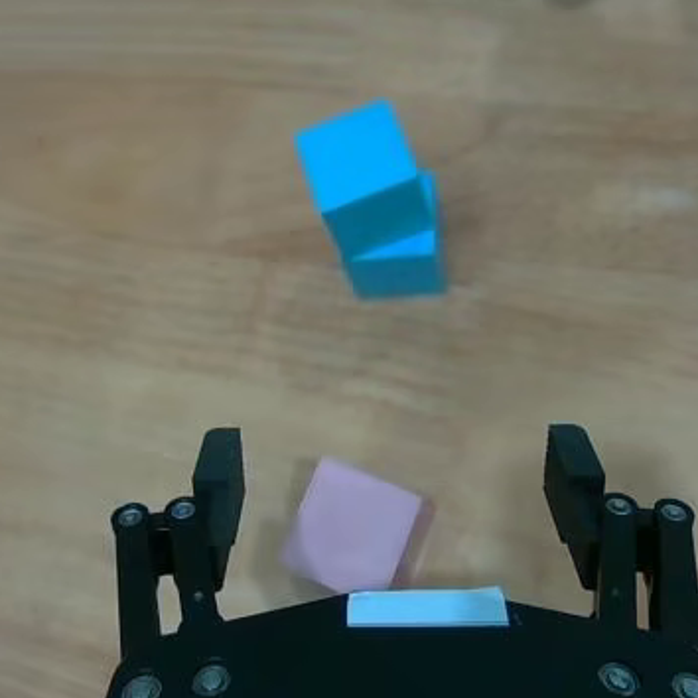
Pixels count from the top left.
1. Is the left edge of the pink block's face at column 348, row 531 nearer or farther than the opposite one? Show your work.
Normal (right, down, forward): x=-0.23, y=-0.33, z=-0.92
Result: Farther.
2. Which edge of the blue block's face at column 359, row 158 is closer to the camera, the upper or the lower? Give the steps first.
Normal (right, down, forward): x=-0.23, y=-0.33, z=-0.92
Result: Lower.
